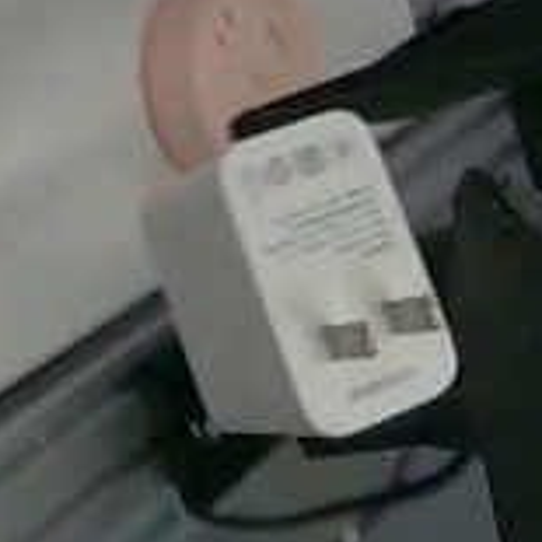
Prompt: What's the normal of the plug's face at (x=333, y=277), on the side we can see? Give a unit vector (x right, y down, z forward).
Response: x=0.36, y=-0.02, z=-0.93

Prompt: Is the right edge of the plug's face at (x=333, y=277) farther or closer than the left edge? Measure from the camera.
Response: Farther

